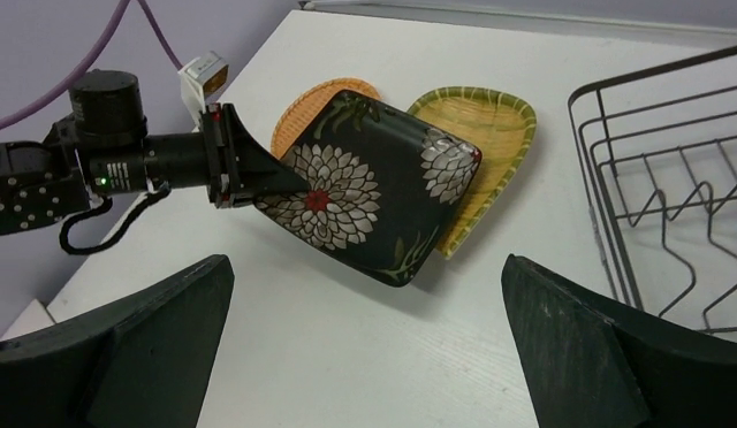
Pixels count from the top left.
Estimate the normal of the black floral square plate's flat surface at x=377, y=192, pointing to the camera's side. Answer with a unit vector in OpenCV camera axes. [-0.19, -0.36, -0.92]
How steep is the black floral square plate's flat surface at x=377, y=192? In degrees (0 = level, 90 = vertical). 17°
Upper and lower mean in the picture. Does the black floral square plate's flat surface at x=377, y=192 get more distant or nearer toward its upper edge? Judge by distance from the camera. more distant
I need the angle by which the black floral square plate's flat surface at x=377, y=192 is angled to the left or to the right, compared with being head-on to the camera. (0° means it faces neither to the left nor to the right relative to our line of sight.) left by 11°
